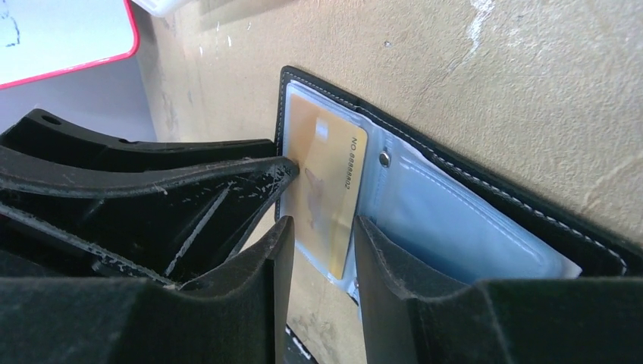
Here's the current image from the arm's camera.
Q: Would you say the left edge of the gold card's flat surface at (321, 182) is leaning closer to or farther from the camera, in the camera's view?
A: Farther.
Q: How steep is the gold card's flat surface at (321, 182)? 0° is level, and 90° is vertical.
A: 3 degrees.
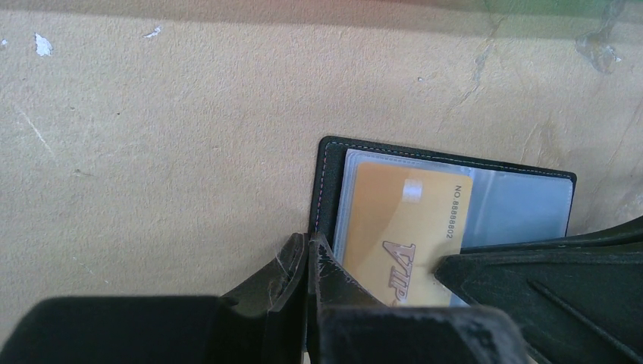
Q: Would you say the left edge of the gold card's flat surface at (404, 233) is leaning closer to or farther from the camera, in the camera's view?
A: Closer.
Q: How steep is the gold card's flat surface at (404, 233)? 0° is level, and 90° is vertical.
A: 4 degrees.
